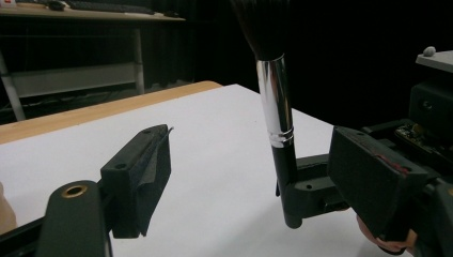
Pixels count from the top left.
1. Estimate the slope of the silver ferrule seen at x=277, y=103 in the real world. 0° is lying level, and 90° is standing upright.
70°.
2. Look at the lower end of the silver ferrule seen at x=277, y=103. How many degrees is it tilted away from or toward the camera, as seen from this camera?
Away from the camera by 27°.
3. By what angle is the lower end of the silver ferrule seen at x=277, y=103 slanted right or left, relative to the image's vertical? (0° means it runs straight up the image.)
Right by 8°.
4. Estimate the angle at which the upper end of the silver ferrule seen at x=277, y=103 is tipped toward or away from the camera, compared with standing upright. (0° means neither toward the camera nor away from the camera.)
Toward the camera by 6°.
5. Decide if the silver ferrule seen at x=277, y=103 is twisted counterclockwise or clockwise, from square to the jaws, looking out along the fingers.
Counterclockwise.
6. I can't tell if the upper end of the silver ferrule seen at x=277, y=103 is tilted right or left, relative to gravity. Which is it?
Left.
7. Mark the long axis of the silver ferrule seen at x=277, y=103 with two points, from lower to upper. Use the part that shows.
x=283, y=147 and x=270, y=57
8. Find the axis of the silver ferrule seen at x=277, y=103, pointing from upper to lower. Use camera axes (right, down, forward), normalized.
x=0.23, y=0.84, z=0.49
